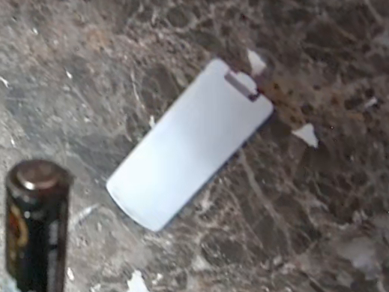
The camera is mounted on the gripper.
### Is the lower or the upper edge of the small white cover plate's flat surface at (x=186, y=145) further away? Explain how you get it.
Normal (right, down, forward): (0.01, 0.29, -0.96)
Result: the lower edge

